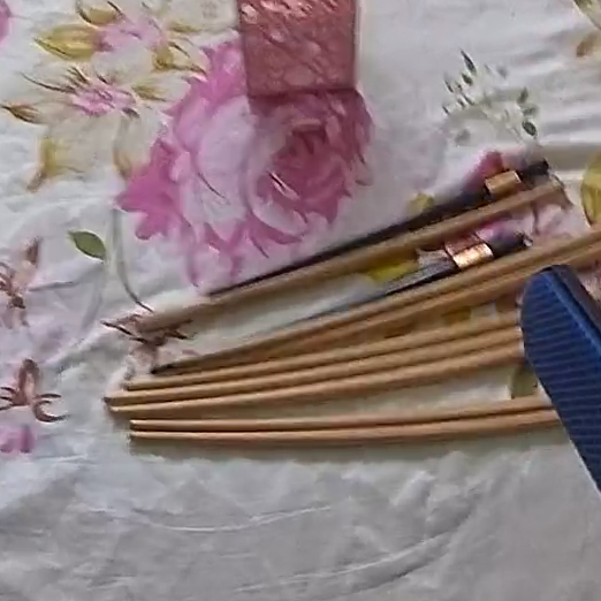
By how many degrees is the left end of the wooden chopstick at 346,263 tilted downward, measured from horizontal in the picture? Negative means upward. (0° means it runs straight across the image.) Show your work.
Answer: Ends: left 130,327; right 558,185
Result: 18
